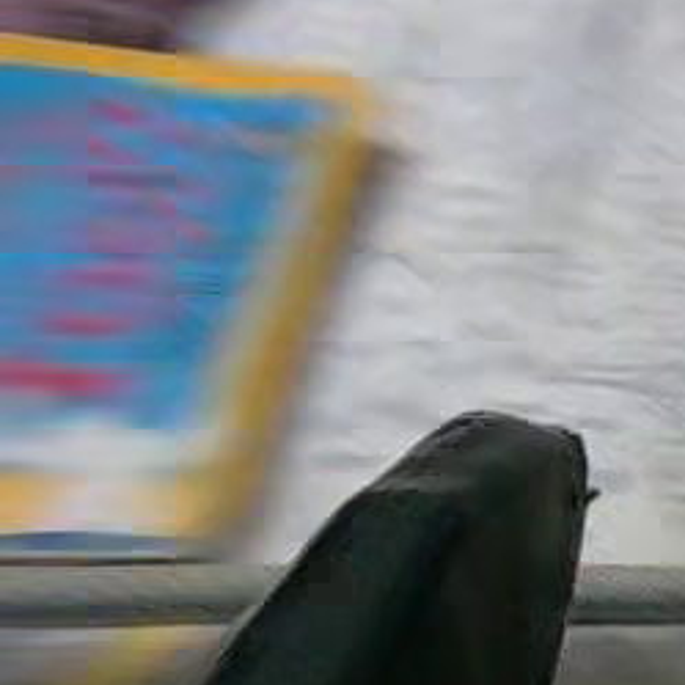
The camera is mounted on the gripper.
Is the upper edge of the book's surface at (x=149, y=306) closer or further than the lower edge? Further
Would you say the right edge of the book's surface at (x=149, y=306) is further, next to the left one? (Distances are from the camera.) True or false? False
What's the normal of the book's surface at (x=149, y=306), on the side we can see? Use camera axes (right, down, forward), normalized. [-0.08, -0.66, -0.74]
